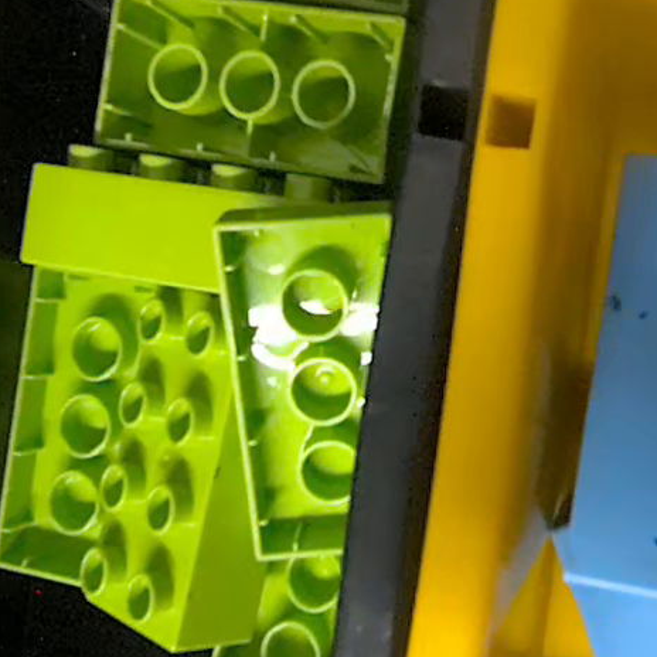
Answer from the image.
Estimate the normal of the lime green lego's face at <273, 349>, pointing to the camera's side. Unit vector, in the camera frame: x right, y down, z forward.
[-0.15, 0.13, -0.98]
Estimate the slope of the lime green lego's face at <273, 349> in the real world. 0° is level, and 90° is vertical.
14°
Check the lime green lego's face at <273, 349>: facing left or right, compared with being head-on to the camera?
Left
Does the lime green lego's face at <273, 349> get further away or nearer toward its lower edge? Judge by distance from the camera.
Further away
